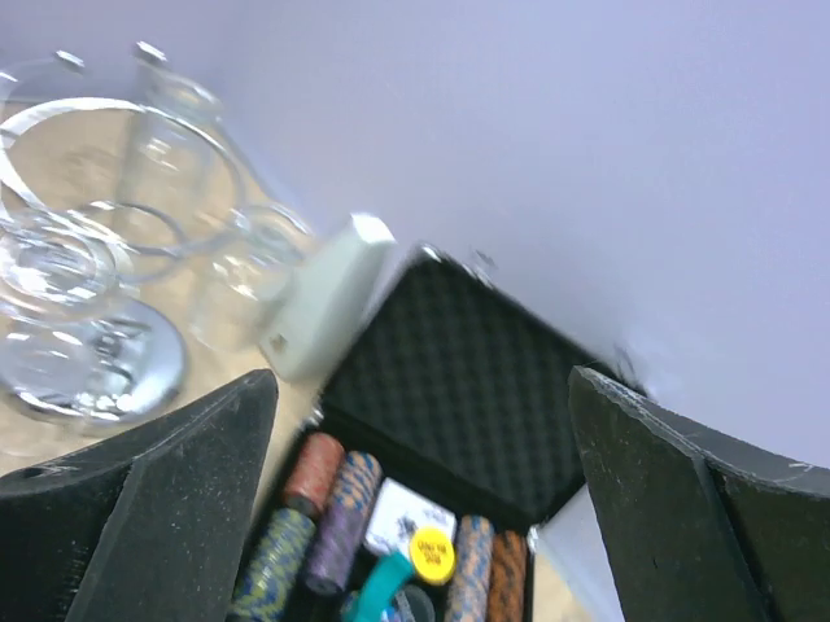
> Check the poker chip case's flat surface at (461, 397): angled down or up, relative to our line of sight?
Down.
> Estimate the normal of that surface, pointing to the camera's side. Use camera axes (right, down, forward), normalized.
[-0.02, 0.35, -0.93]
